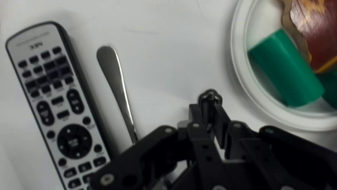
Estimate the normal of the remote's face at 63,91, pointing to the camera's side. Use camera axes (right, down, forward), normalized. [0.00, 0.06, -1.00]
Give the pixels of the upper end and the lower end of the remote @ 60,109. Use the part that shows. 26,24 and 92,187
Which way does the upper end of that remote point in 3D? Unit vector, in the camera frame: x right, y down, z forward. [-0.34, -0.94, -0.05]
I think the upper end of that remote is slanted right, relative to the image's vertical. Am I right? no
